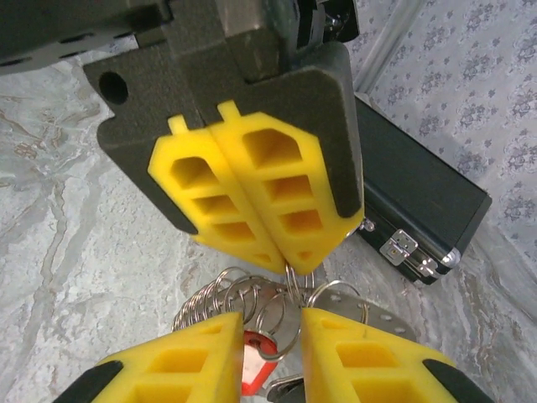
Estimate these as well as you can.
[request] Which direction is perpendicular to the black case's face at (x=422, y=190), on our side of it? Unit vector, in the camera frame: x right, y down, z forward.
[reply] x=0.33, y=-0.68, z=-0.66
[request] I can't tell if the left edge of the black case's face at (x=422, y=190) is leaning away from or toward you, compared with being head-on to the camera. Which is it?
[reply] toward
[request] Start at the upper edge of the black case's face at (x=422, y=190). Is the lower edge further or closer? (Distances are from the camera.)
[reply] closer
